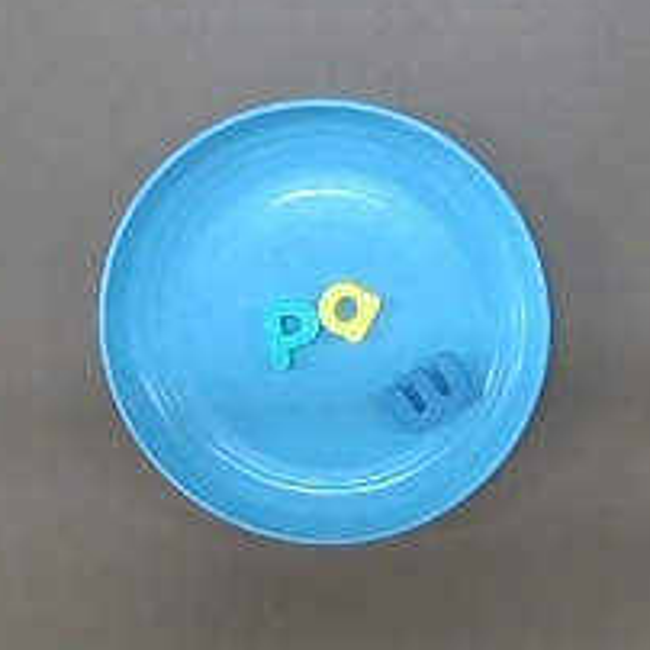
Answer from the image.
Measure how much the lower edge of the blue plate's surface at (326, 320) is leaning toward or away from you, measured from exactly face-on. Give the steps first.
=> Normal (right, down, forward): [-0.08, 0.13, -0.99]
Result: 7 degrees away.
